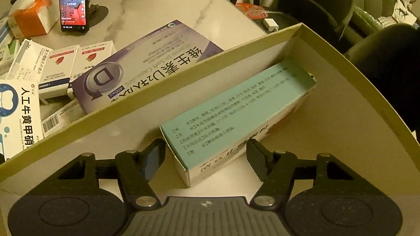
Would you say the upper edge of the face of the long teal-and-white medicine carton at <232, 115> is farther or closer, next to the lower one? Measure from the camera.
Farther.
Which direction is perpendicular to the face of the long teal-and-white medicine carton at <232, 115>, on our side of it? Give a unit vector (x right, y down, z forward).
(0.06, -0.47, -0.88)
